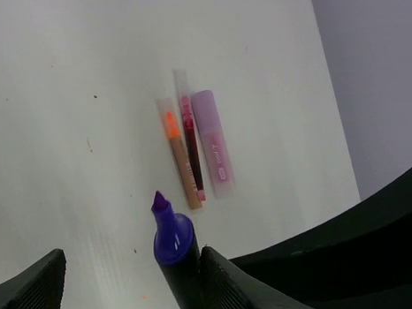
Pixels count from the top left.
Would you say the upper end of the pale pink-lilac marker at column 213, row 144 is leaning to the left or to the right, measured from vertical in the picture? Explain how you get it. Ends: upper column 200, row 91; lower column 226, row 196
Result: Left.
